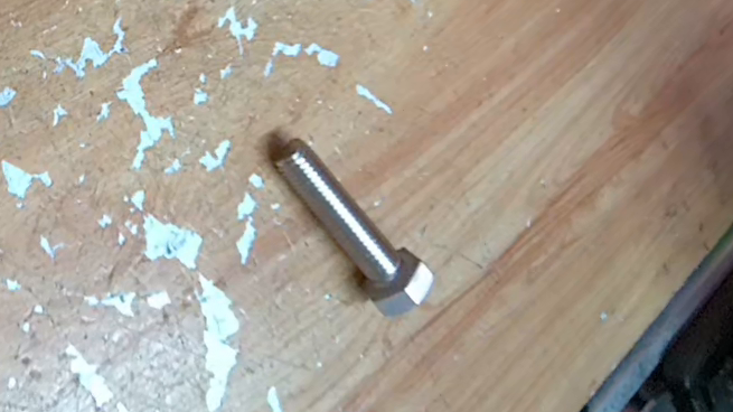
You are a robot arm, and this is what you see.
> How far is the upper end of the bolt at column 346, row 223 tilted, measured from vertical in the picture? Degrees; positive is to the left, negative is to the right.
39
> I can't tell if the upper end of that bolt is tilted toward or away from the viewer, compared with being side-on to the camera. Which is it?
Toward the viewer.
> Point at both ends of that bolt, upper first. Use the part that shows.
column 284, row 147 and column 416, row 307
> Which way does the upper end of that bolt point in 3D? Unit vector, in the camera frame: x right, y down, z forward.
x=-0.56, y=-0.71, z=-0.42
